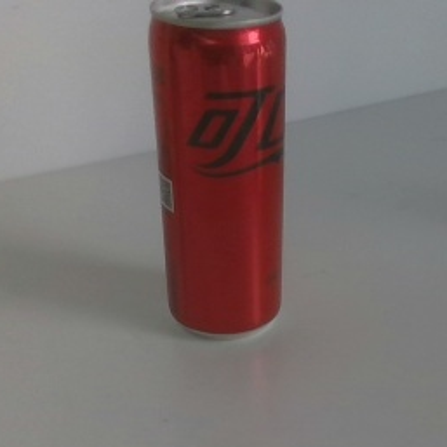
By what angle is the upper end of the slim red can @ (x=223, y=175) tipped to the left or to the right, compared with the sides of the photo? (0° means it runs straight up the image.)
2° to the left
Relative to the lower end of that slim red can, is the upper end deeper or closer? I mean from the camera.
closer
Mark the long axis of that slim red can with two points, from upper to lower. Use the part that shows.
(x=218, y=0) and (x=228, y=336)
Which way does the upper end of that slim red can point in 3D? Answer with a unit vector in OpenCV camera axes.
(-0.02, -0.83, -0.56)
